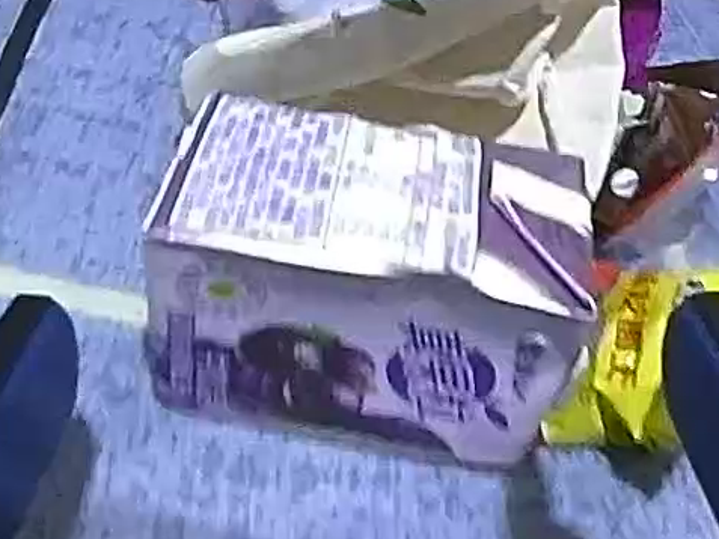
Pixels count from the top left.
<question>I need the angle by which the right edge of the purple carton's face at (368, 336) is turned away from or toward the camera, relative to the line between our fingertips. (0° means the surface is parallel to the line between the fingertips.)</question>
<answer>toward the camera by 5°</answer>
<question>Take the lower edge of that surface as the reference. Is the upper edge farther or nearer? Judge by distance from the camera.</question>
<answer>nearer</answer>
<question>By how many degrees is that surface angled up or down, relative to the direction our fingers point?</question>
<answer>down by 17°</answer>
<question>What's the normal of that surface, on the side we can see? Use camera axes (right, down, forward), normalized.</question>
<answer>x=-0.08, y=0.71, z=-0.70</answer>
